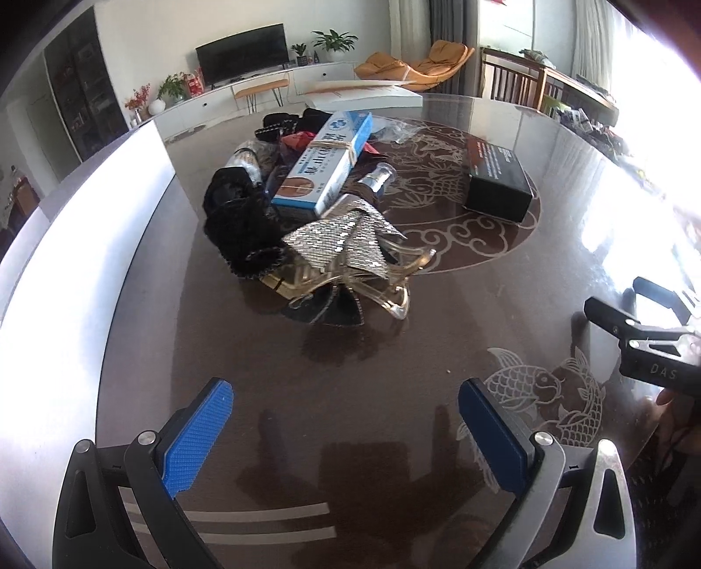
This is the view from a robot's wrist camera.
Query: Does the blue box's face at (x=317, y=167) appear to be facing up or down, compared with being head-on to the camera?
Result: Up.
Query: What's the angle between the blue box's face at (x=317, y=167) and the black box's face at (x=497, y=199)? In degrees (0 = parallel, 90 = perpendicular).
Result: 76 deg.
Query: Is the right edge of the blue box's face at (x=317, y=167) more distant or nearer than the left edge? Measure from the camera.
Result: Nearer.
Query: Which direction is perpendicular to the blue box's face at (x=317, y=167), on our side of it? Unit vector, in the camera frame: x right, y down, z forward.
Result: x=-0.13, y=-0.41, z=-0.90
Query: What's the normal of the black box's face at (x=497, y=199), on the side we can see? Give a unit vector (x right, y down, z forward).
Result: x=-0.28, y=0.77, z=-0.57
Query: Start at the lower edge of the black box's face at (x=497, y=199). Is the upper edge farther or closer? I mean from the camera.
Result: Closer.
